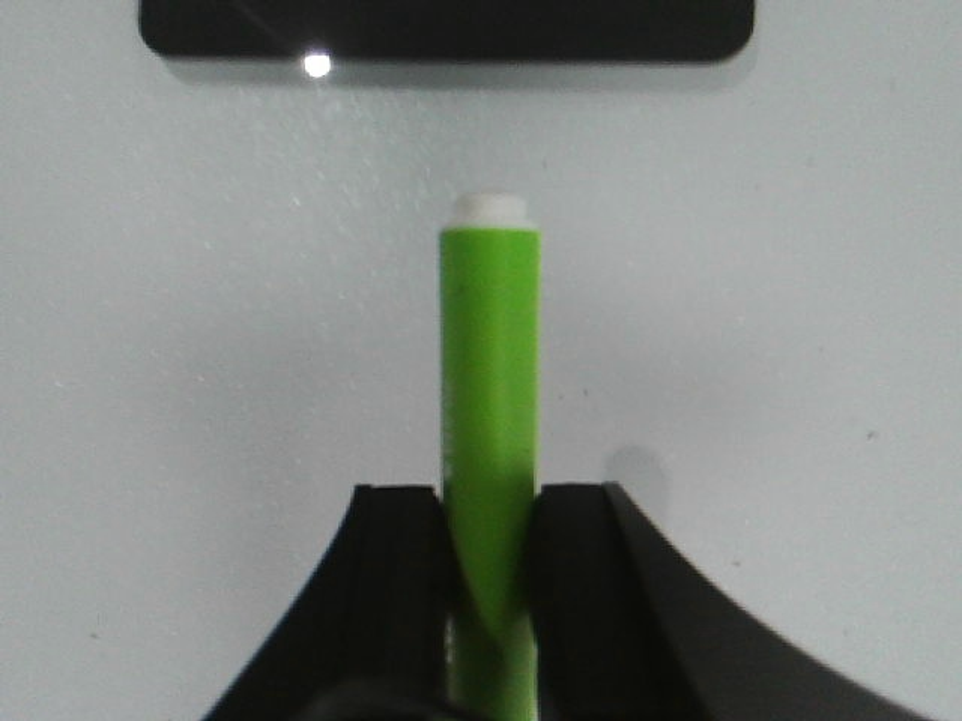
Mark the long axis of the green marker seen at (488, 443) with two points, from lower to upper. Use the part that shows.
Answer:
(497, 720) and (480, 194)
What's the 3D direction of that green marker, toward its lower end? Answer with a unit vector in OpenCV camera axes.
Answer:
(0.03, 0.99, 0.16)
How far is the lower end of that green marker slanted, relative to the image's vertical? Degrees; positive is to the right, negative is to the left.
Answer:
2
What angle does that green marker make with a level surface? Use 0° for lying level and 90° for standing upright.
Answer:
12 degrees
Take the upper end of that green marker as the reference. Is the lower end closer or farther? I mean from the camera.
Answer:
Farther
